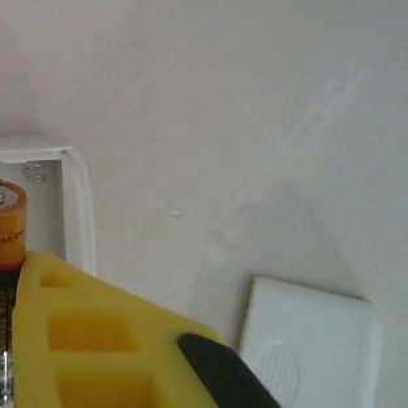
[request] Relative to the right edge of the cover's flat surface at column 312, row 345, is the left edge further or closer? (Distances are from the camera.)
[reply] closer
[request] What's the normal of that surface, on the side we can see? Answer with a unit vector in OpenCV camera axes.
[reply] (0.33, 0.06, -0.94)
